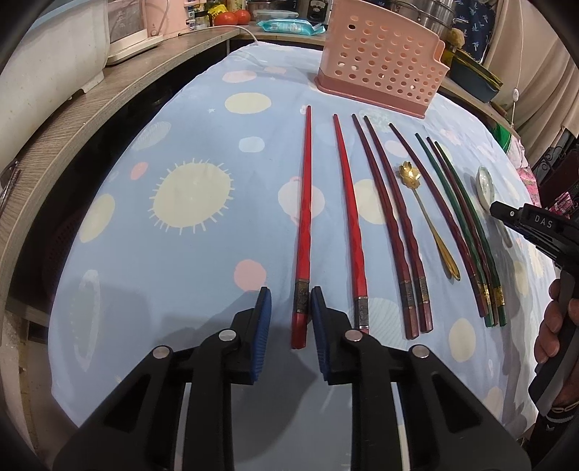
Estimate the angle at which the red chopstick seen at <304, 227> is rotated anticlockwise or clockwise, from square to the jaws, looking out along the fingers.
clockwise by 6°
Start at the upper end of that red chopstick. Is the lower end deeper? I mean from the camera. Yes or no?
no
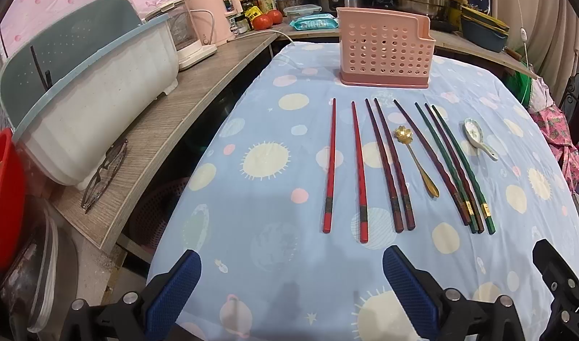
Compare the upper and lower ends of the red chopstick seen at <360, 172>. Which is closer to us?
lower
